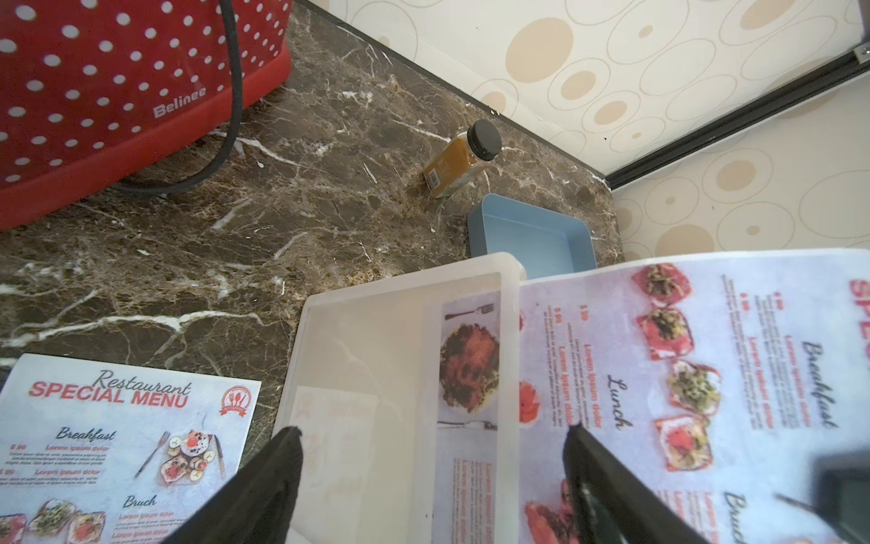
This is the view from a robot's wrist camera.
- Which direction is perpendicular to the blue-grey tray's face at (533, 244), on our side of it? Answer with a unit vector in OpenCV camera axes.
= (0.57, -0.23, -0.79)
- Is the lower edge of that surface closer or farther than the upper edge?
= Closer
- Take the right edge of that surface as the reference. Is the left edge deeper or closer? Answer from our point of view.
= Closer
